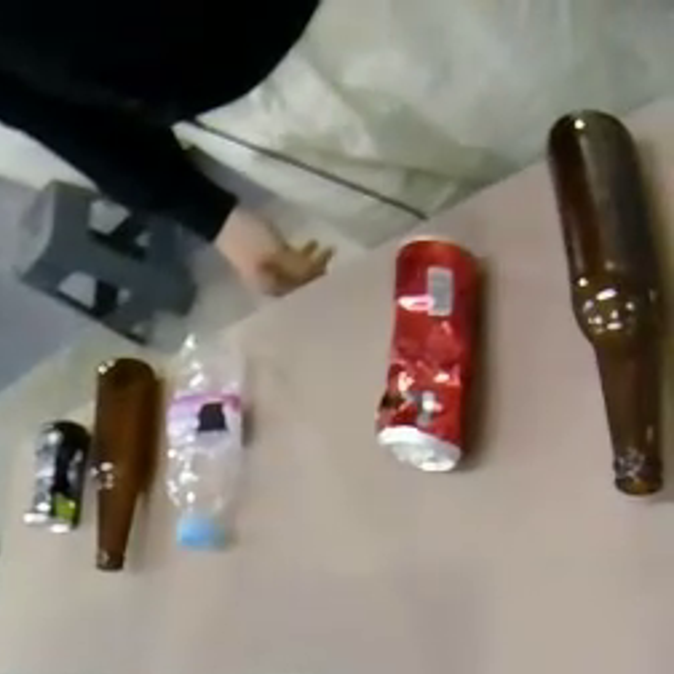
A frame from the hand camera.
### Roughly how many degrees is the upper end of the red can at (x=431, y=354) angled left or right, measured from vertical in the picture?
Right by 6°

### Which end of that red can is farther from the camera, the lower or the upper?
The upper end

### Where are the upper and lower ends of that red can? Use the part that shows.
(x=440, y=240) and (x=416, y=468)

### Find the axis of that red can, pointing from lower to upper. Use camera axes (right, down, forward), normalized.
(0.15, -0.92, 0.37)

